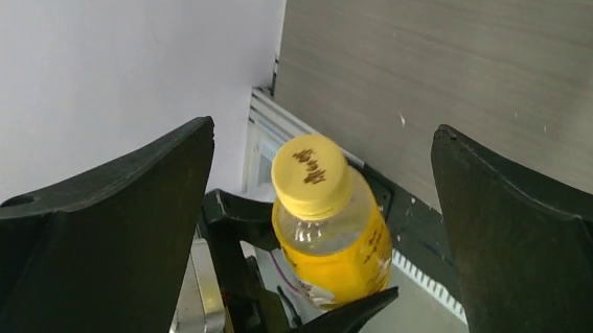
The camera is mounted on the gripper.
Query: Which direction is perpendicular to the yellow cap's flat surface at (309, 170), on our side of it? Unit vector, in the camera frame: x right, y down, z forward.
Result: x=-0.02, y=-0.05, z=-1.00
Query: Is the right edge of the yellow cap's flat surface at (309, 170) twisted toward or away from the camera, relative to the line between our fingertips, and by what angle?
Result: 3° away
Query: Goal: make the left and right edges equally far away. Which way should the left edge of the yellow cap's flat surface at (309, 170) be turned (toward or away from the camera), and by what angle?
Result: 0°
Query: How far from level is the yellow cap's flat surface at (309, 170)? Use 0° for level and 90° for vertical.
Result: 55°
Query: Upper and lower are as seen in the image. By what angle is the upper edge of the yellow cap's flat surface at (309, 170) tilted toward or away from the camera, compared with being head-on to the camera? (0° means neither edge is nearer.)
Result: 2° away
